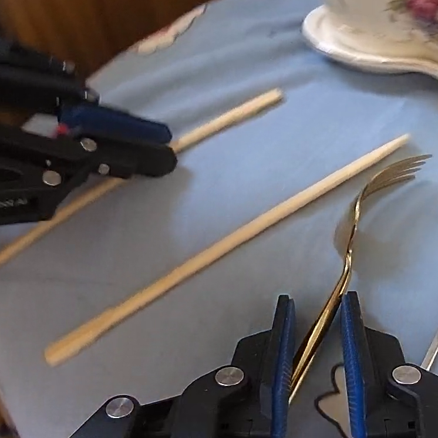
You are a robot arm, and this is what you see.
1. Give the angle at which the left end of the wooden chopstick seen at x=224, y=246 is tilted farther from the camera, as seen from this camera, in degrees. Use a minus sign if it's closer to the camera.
-6
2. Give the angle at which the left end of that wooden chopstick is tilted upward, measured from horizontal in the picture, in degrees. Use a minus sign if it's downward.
-32
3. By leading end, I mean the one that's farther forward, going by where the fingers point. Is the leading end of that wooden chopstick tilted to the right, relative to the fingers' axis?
yes
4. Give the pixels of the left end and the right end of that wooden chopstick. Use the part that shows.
x=46, y=360 and x=409, y=135
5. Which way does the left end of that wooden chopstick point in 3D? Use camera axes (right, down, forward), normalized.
[-0.86, 0.51, -0.10]
